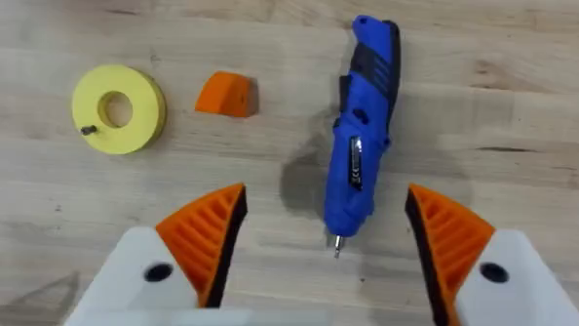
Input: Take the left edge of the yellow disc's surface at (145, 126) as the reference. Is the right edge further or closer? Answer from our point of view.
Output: Closer.
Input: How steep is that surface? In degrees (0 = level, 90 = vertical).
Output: 1°.
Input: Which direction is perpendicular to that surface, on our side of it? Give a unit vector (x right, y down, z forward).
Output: (-0.12, 0.10, -0.99)
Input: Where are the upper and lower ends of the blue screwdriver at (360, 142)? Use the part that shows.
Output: (382, 17) and (339, 258)
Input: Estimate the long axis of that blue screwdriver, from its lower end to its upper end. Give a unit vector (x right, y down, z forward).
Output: (0.17, -0.98, -0.06)
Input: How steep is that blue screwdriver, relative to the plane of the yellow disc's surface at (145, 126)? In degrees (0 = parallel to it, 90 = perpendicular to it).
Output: 3°.
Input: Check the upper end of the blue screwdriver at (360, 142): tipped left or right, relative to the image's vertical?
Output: Right.
